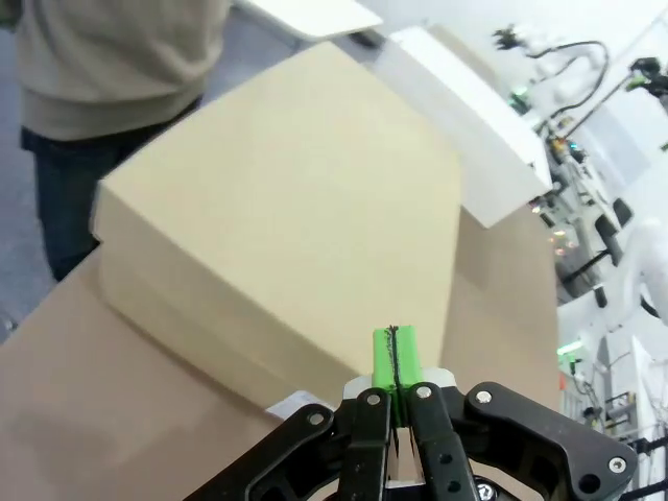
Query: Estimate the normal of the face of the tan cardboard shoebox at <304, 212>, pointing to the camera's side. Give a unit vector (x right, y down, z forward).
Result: [0.53, -0.51, -0.68]
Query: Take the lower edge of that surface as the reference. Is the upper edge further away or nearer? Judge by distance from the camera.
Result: Further away.
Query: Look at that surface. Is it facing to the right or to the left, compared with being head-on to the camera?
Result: To the right.
